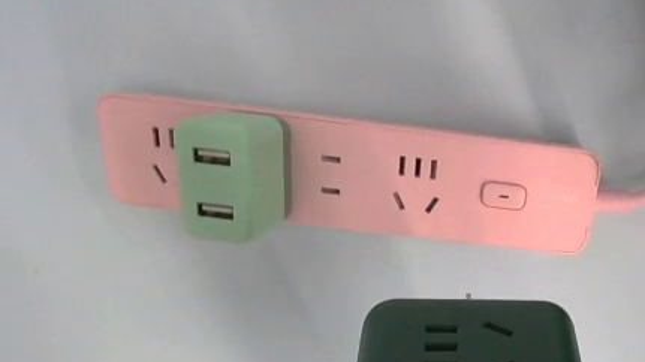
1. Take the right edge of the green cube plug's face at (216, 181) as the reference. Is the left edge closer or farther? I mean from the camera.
farther
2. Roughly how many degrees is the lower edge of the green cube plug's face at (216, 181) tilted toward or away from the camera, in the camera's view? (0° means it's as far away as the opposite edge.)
away from the camera by 7°
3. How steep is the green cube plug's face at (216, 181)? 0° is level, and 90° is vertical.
2°
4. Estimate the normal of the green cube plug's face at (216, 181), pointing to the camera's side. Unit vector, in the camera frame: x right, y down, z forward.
x=-0.25, y=0.10, z=-0.96
